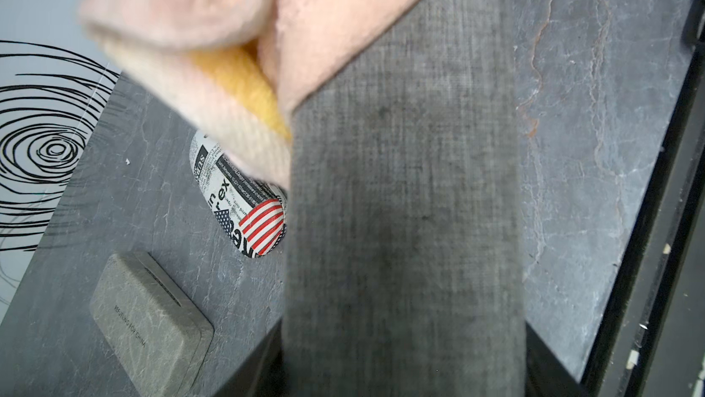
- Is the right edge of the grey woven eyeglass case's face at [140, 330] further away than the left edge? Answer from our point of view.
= No.
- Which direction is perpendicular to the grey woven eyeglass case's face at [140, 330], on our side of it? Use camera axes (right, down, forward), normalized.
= (-0.51, -0.09, -0.86)
